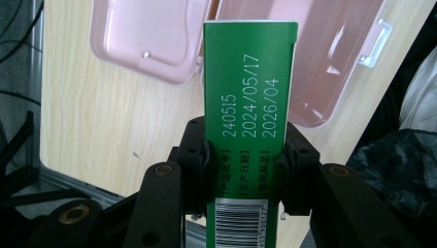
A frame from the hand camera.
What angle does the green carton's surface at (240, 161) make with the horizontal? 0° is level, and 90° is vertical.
8°

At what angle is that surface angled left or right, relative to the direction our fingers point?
left by 2°

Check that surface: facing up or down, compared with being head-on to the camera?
down

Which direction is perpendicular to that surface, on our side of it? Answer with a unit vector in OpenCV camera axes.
x=-0.03, y=0.22, z=-0.97

